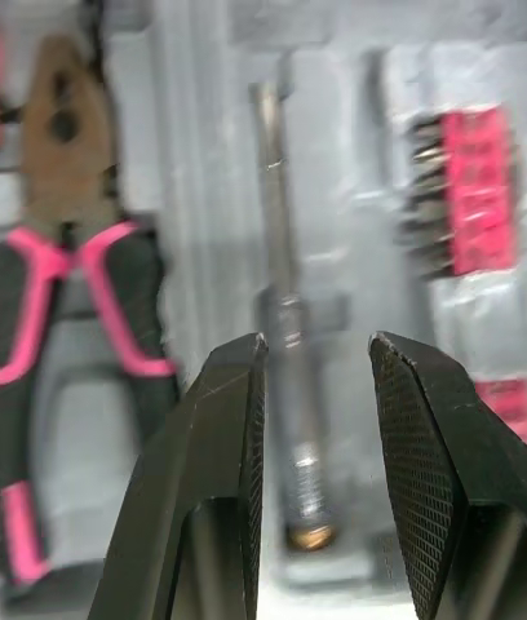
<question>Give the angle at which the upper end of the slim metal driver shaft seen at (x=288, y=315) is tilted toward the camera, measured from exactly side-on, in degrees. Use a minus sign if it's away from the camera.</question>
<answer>-1</answer>
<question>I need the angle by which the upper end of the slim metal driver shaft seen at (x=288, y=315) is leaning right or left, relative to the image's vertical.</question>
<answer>Left by 6°</answer>
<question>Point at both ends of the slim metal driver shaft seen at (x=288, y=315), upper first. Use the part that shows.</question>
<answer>(x=264, y=83) and (x=312, y=549)</answer>
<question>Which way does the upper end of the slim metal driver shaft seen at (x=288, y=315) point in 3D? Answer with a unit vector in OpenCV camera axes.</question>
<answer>[-0.10, -0.99, 0.02]</answer>
